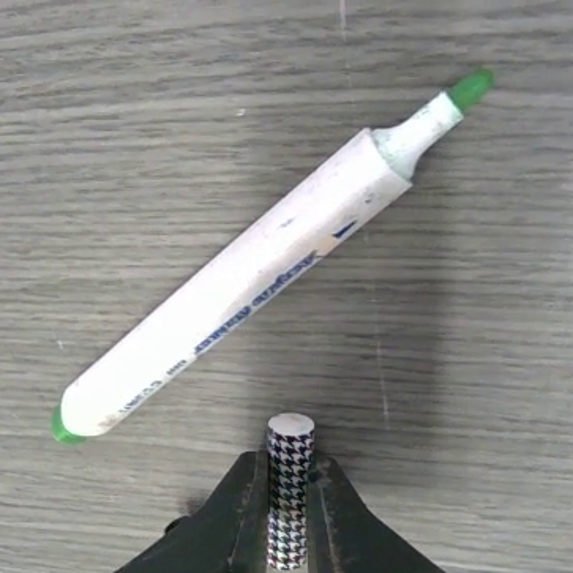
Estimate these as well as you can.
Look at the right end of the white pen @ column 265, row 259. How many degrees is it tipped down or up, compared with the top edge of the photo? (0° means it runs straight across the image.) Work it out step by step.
Ends: right column 491, row 73; left column 53, row 434
Result: 39° up
